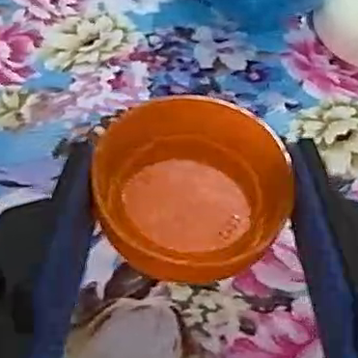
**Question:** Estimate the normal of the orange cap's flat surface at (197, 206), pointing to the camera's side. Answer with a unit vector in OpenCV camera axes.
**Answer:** x=0.10, y=-0.38, z=-0.92

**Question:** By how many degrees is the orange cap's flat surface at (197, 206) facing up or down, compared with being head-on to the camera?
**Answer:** Up by 20°

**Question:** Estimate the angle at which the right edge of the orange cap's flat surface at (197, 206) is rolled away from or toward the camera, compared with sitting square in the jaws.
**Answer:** Away from the camera by 6°

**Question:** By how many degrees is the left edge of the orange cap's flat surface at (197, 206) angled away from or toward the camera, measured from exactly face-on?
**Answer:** Toward the camera by 8°

